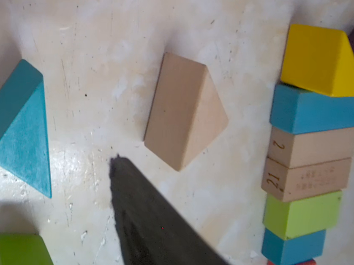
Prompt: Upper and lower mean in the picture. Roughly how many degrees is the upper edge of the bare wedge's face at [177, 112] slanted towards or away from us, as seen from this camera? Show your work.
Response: Normal (right, down, forward): (-0.64, -0.01, -0.77)
Result: Away by 3 deg.

